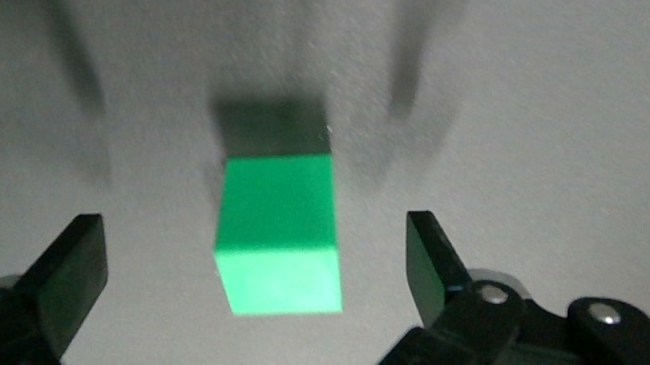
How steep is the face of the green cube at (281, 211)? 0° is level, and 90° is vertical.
89 degrees
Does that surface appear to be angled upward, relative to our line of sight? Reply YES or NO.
YES
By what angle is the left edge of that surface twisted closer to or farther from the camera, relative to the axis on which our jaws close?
Farther by 3 degrees
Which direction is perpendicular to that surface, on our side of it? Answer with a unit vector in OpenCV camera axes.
(-0.02, -0.65, -0.76)
